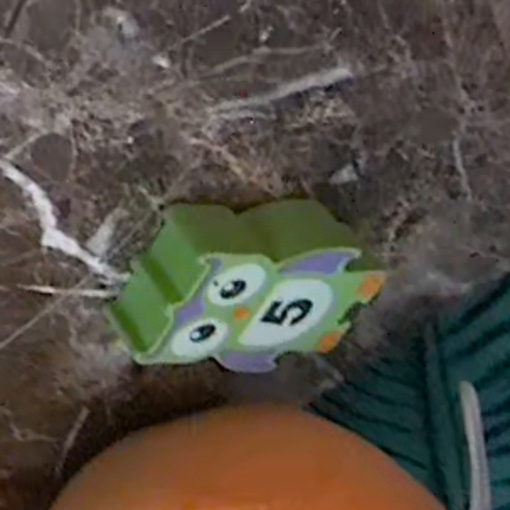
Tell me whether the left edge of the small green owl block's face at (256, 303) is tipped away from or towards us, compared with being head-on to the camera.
Towards.
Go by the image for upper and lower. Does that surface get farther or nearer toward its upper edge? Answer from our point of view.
Nearer.
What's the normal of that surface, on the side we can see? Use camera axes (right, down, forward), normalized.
(0.53, 0.71, -0.47)
